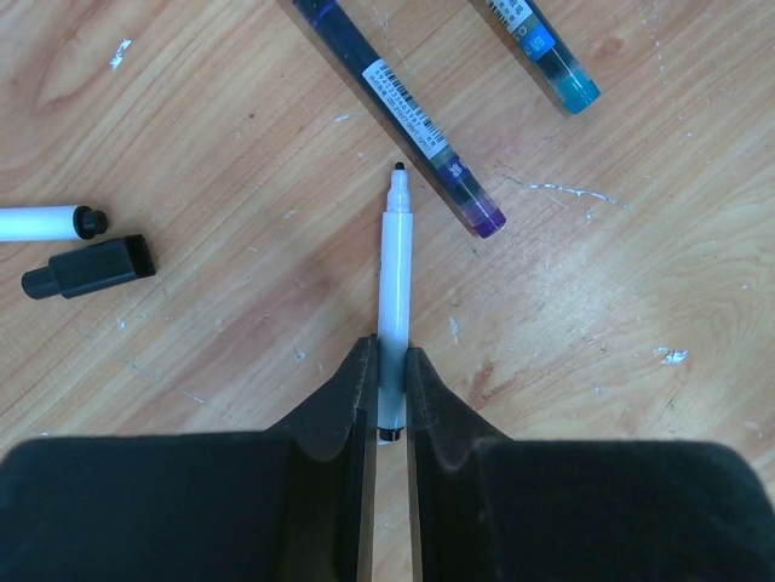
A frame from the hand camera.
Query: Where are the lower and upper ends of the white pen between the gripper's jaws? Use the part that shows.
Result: (389, 442) and (399, 163)
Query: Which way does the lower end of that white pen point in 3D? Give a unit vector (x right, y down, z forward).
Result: [-0.04, 1.00, 0.05]
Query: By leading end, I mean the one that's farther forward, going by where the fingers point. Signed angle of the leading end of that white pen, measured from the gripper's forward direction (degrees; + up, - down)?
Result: 43
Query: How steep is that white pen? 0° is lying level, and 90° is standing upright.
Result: 6°
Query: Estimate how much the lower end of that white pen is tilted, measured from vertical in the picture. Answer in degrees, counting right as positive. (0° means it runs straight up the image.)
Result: -2
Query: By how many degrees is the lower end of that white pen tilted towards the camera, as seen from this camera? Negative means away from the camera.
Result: -4
